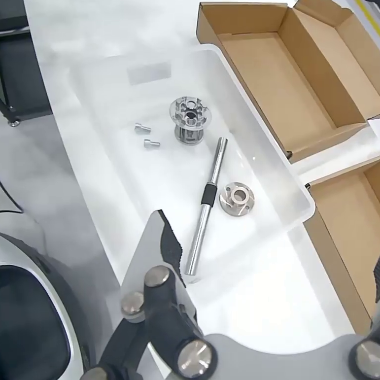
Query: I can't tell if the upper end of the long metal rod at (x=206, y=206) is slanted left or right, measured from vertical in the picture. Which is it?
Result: Right.
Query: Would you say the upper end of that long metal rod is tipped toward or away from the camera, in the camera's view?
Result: Away.
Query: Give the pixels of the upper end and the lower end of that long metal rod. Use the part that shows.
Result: (x=224, y=137) and (x=188, y=281)
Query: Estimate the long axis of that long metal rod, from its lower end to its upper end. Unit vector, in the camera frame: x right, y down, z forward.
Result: [0.24, -0.93, 0.29]
